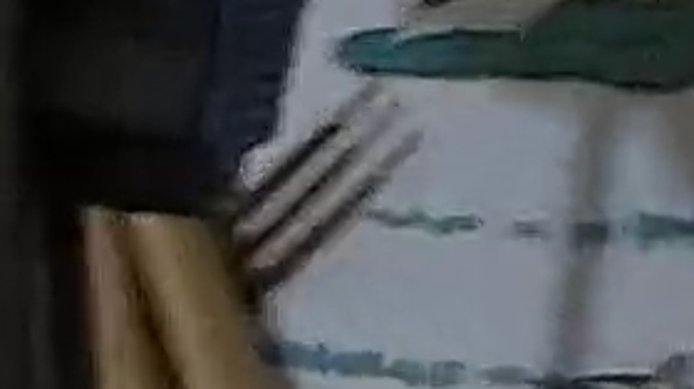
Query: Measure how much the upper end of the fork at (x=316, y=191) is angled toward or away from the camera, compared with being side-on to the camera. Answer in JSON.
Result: {"direction": "toward", "degrees": 14}
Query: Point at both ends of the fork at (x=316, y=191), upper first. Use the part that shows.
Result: (x=401, y=102) and (x=230, y=279)
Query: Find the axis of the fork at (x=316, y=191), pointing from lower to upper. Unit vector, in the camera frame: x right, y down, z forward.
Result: x=0.64, y=-0.73, z=-0.23
